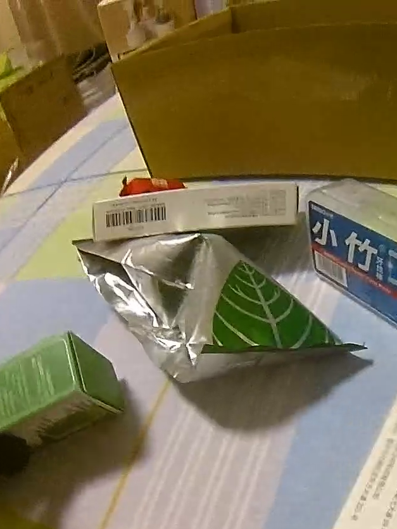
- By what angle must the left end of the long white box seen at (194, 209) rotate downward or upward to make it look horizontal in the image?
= Turn it up by 4°
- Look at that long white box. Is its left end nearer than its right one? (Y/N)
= N
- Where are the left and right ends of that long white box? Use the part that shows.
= (92, 221) and (297, 205)
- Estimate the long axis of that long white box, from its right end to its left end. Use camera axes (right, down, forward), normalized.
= (-0.96, 0.03, 0.26)
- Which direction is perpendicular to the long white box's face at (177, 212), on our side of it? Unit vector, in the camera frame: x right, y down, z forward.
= (-0.26, 0.13, -0.96)
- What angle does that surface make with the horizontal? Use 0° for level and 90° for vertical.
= 57°
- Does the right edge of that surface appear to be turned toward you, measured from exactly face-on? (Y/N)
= Y
